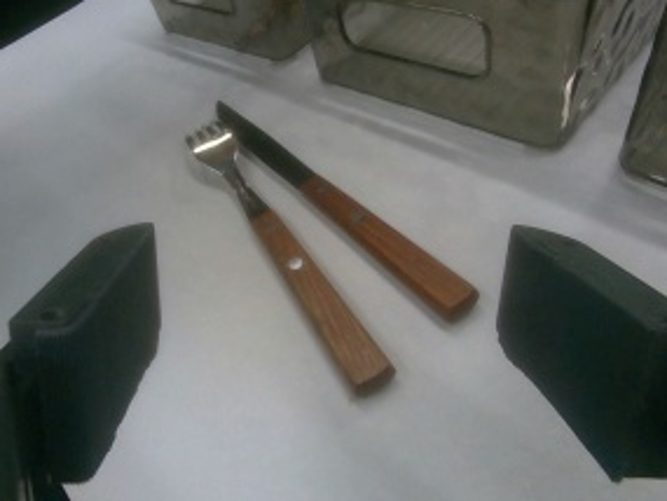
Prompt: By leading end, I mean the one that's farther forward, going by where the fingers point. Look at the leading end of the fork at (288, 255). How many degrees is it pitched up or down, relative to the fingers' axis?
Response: 22 deg up

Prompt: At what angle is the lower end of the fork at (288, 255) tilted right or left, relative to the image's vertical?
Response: 35 deg right

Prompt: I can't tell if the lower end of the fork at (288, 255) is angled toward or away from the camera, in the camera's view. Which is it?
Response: Toward the camera

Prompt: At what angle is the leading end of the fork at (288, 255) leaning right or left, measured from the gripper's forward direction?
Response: 28 deg left

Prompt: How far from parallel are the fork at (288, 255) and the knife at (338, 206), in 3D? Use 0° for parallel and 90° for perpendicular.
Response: 7 deg

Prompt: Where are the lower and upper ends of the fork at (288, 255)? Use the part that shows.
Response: (380, 386) and (198, 129)

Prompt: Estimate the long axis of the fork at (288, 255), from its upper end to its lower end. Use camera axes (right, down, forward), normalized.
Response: [0.50, 0.62, -0.60]

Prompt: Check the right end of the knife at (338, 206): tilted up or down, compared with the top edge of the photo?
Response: Down

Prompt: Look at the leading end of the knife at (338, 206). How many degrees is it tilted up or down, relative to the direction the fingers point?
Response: 19 deg up

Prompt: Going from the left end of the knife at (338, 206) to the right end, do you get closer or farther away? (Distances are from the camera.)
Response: Closer

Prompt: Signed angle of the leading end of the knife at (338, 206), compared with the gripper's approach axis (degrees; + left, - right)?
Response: 34

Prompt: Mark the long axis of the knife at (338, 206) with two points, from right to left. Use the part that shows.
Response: (468, 309) and (214, 107)

